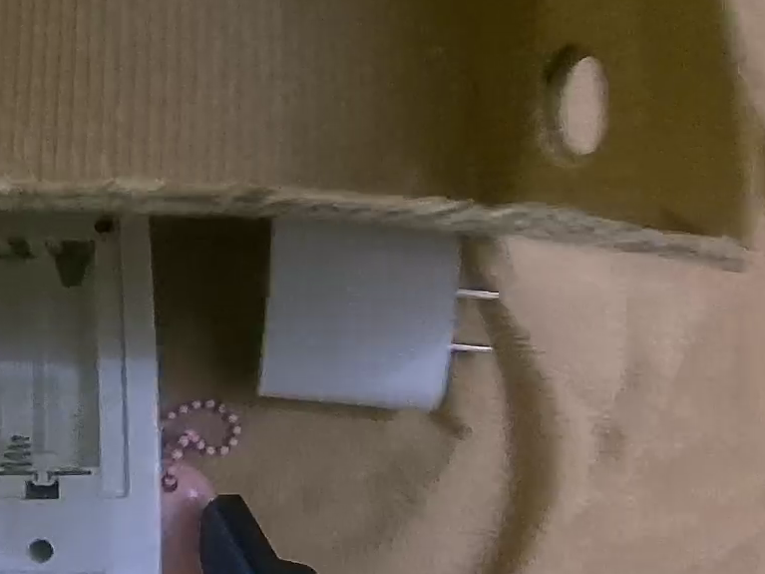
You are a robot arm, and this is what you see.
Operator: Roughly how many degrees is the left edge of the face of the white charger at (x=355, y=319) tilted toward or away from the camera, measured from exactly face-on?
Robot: toward the camera by 11 degrees
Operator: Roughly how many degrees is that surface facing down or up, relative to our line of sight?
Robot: down by 6 degrees
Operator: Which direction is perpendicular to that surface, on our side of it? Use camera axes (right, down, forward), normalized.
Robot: (0.23, 0.05, -0.97)
